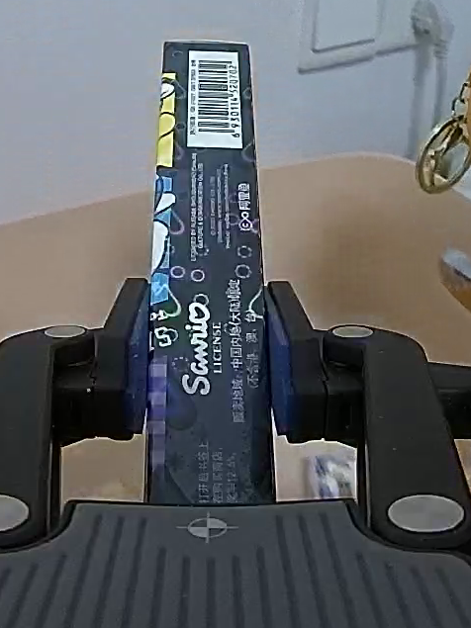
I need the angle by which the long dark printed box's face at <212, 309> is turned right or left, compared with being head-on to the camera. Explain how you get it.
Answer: Normal (right, down, forward): x=0.08, y=-0.54, z=-0.84
Result: Right by 4 deg.
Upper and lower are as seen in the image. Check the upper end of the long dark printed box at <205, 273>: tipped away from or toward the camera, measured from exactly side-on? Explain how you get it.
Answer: Ends: upper <203, 41>; lower <207, 504>
Axis, lower to upper (right, down, forward): x=-0.03, y=-0.84, z=0.54
Result: Away.
